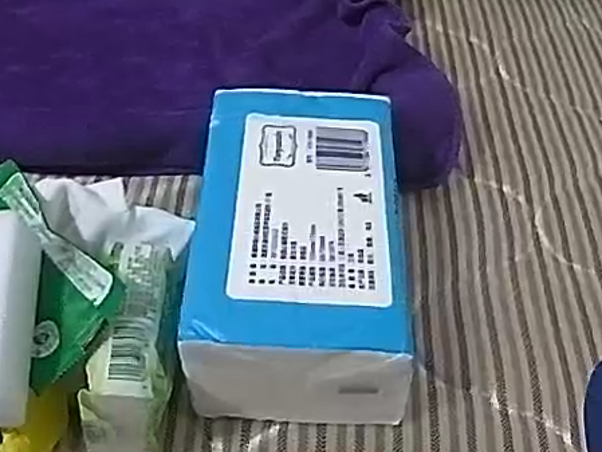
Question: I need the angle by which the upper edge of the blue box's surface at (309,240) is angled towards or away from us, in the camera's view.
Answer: away by 43 deg

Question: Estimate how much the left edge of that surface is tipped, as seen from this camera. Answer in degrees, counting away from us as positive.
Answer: -5

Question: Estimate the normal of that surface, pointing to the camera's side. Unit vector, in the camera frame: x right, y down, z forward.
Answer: (0.06, -0.69, -0.72)

